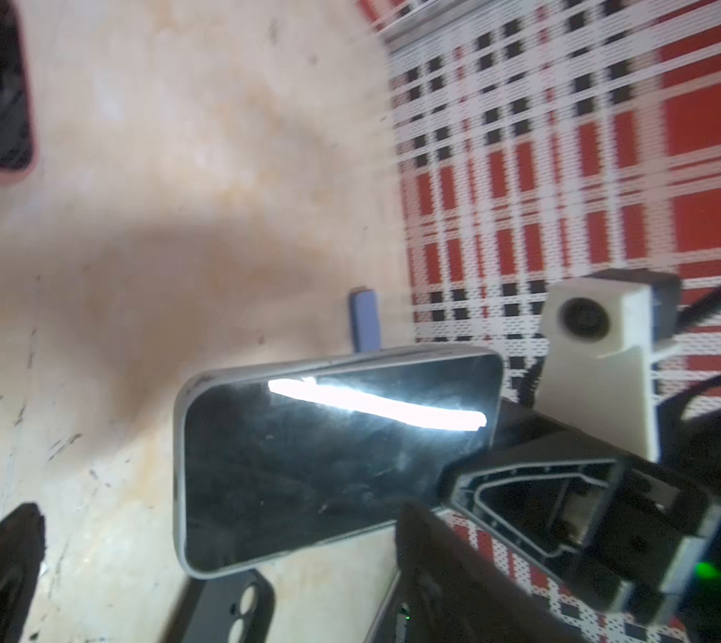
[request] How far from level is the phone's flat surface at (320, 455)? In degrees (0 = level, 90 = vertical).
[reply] 35 deg
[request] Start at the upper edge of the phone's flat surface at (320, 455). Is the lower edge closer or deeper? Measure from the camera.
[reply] Deeper
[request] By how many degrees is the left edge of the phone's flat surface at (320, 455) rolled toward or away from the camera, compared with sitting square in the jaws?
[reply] Toward the camera by 17 deg
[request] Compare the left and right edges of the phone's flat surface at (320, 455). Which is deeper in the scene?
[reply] The right edge
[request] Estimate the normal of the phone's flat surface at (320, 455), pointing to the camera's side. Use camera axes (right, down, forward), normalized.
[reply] [0.61, 0.21, -0.76]
